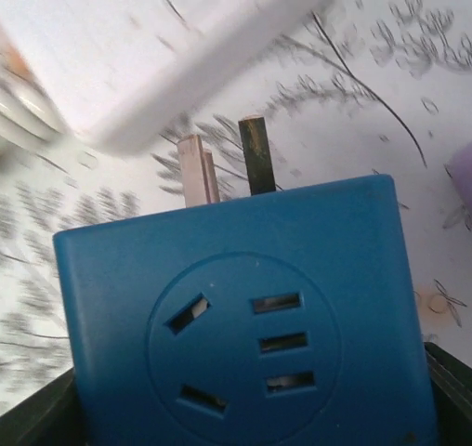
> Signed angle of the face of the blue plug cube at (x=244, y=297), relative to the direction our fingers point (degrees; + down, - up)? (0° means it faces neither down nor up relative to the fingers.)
-26
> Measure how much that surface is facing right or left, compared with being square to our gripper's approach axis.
right by 1°
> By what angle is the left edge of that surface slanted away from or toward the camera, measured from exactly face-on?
away from the camera by 3°
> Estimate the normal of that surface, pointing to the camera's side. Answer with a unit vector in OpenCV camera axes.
(-0.08, -0.03, -1.00)
